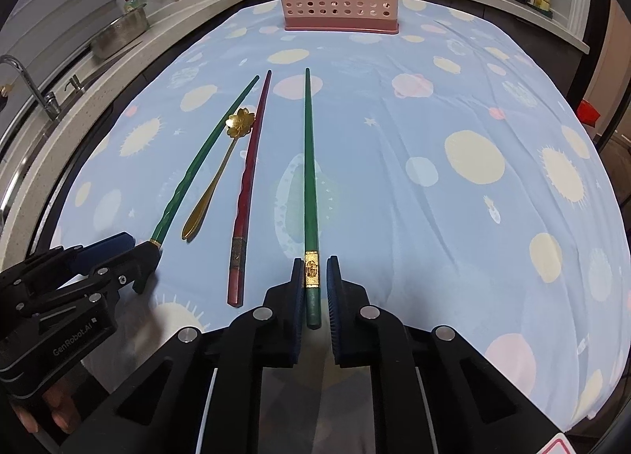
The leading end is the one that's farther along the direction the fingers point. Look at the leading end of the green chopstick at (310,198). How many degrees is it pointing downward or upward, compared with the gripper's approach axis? 43° up
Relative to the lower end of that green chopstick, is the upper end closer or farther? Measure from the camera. farther
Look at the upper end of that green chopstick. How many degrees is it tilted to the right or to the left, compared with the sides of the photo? 1° left
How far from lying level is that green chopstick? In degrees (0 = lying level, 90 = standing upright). 1°
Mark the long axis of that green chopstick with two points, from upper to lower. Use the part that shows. (307,68) and (314,329)
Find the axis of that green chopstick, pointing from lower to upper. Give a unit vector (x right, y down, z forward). (-0.03, -0.89, 0.45)
